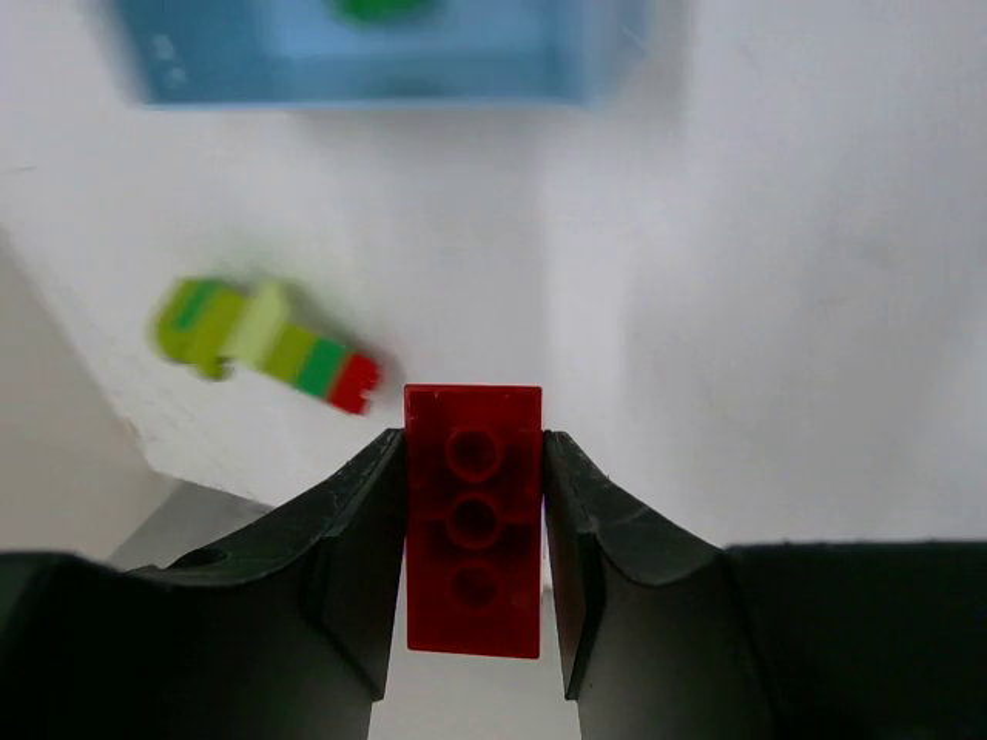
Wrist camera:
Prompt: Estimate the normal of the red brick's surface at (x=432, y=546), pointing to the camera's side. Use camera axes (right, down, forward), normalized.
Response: (-0.07, 0.01, -1.00)

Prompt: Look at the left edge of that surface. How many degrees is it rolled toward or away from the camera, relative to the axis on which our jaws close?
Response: away from the camera by 3 degrees

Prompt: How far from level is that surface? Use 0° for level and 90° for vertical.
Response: 40 degrees

